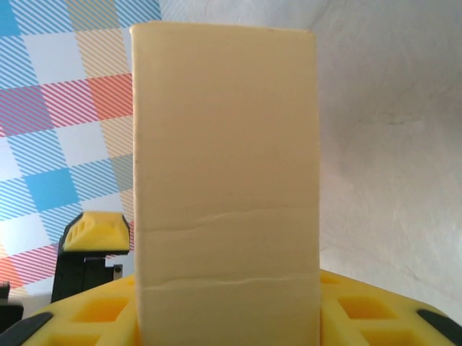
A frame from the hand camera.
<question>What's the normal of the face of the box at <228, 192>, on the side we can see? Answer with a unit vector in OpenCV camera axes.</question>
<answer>[0.10, 0.04, -0.99]</answer>
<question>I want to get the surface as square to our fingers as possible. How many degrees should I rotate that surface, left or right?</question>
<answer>turn it 6° left</answer>
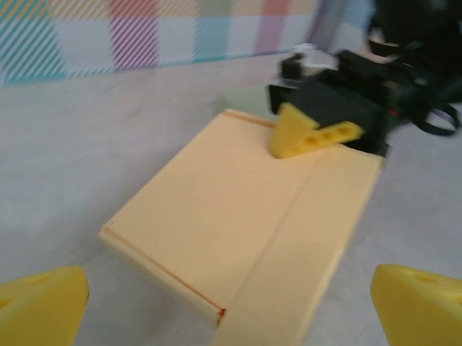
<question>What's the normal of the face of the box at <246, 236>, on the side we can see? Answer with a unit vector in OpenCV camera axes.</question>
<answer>[-0.13, -0.67, -0.74]</answer>
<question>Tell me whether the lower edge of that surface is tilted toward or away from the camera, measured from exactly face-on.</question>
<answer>toward the camera</answer>
